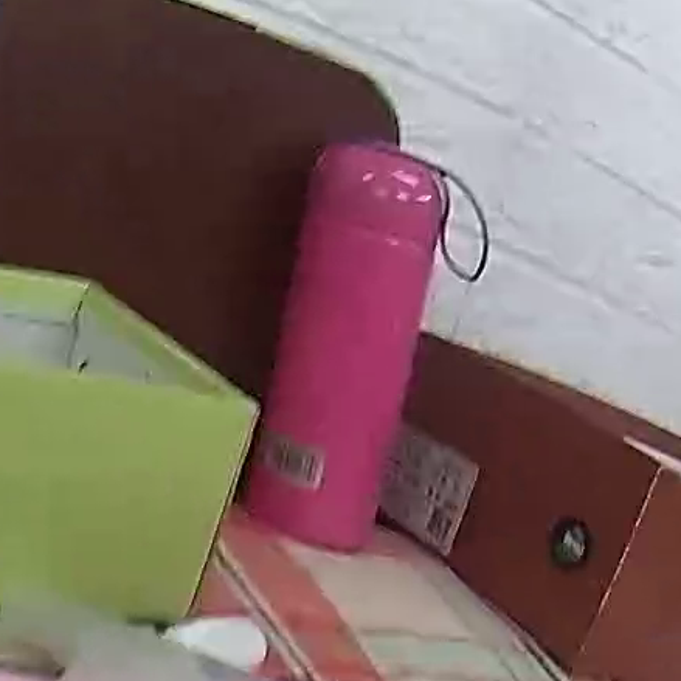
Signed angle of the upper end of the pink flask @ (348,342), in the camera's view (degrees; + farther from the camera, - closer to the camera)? -4
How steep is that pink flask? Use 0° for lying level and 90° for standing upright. 84°
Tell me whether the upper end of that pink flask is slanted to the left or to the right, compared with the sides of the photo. right
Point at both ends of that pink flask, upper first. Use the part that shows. (391,145) and (297,540)
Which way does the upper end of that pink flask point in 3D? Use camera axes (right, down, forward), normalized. (0.26, -0.96, -0.06)
